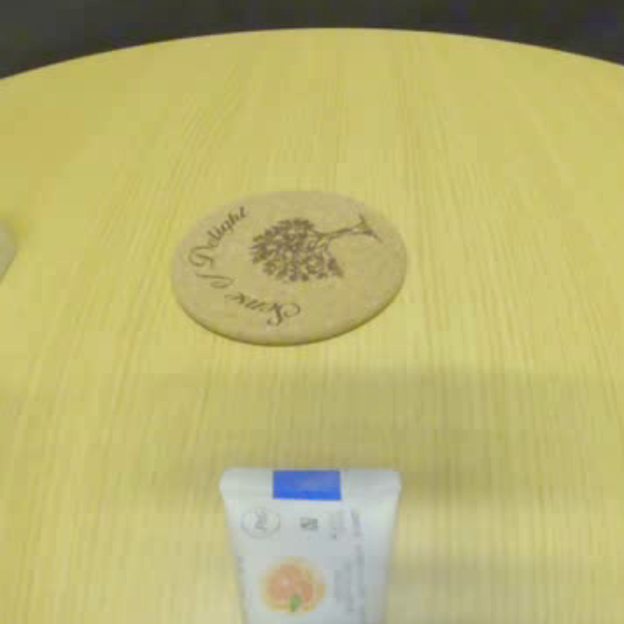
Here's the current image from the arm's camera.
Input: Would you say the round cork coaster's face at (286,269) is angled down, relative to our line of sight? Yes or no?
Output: No
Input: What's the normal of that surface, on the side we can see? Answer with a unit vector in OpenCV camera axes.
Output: (-0.06, -0.63, -0.78)
